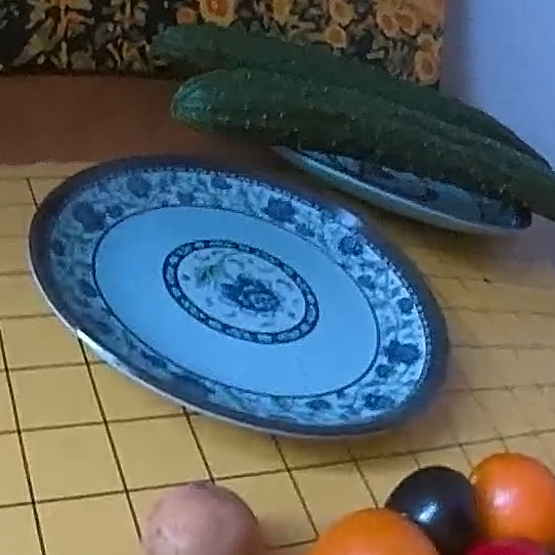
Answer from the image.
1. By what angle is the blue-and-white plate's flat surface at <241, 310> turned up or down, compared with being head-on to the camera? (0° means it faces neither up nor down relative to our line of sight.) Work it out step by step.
Normal (right, down, forward): x=0.32, y=-0.78, z=-0.54
Result: 52° up
